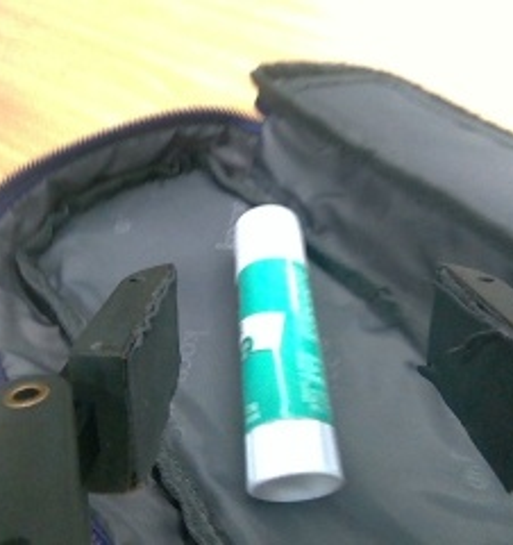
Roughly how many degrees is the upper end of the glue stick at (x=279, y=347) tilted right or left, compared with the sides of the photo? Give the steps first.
Ends: upper (x=267, y=204); lower (x=293, y=501)
Result: left by 5 degrees
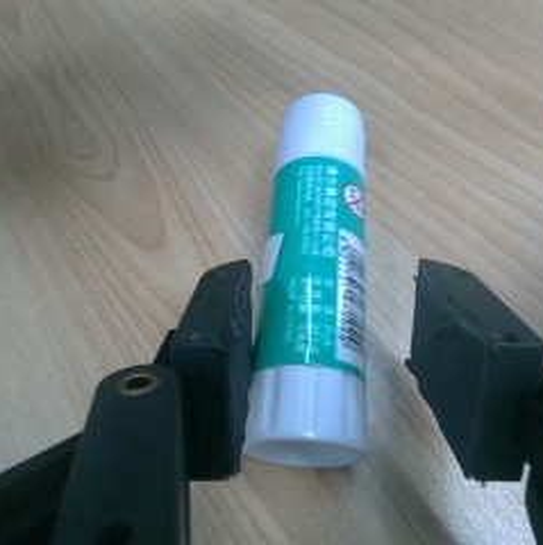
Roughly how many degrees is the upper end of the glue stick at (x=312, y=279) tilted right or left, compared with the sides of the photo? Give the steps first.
Ends: upper (x=321, y=94); lower (x=303, y=466)
Result: right by 3 degrees
